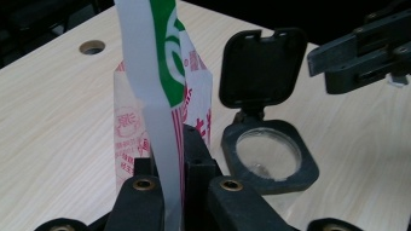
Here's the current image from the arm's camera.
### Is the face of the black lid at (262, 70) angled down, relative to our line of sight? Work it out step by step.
Normal (right, down, forward): (0.25, 0.58, -0.77)
Result: Yes

